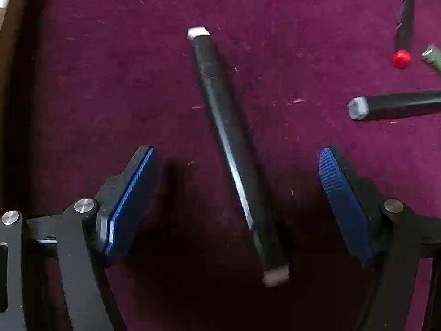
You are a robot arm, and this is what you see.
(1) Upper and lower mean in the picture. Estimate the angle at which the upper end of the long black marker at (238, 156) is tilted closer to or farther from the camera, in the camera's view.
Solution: Farther by 14 deg.
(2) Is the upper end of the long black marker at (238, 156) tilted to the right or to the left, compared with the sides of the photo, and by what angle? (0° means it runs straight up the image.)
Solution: Left by 18 deg.
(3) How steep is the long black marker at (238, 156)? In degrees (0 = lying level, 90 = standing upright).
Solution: 2 deg.
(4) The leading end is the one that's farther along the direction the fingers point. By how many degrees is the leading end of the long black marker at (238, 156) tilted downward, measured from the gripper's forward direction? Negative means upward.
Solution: -47
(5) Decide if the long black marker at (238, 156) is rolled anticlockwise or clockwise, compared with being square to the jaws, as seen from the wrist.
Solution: Anticlockwise.
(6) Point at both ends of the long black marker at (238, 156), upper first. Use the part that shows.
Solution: (197, 26) and (283, 283)
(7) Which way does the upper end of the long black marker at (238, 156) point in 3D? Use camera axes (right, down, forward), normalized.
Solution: x=-0.28, y=-0.94, z=0.17
